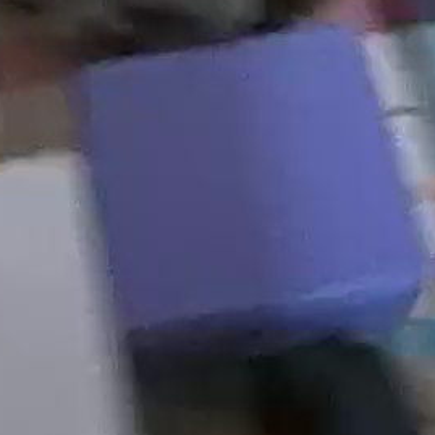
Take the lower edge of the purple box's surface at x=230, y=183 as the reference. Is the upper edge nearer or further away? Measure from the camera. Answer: further away
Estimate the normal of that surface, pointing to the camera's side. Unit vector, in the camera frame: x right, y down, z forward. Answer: x=0.07, y=-0.29, z=-0.95
